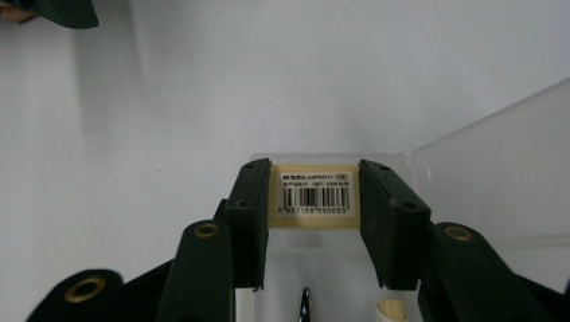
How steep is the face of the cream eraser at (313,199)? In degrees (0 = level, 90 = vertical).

5°

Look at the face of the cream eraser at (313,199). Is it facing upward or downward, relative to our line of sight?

up

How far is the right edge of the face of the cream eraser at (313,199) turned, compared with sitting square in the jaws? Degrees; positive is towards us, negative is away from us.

4

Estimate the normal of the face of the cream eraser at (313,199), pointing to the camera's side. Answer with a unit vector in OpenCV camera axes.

[-0.06, -0.27, -0.96]

